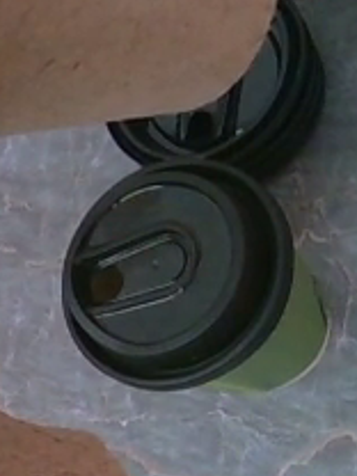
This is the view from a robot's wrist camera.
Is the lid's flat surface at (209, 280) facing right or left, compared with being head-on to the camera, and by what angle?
23° left

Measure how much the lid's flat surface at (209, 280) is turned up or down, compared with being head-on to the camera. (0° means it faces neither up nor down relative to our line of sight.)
16° up

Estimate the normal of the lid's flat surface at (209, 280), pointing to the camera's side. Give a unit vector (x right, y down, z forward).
x=-0.40, y=-0.29, z=-0.87

